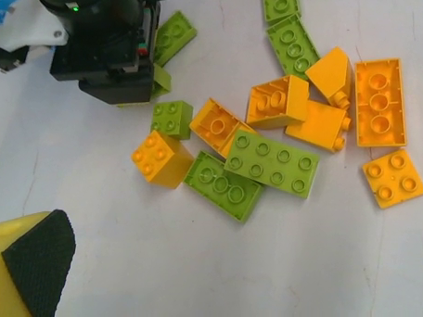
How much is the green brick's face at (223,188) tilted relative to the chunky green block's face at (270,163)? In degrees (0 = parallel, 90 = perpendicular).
18°
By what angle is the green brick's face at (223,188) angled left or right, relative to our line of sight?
Left by 27°
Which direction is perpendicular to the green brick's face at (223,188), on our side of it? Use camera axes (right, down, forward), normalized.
[-0.48, -0.21, -0.85]
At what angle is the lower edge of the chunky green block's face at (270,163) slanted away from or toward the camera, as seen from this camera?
Away by 1°
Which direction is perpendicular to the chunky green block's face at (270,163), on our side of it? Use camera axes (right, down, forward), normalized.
[-0.27, 0.00, -0.96]
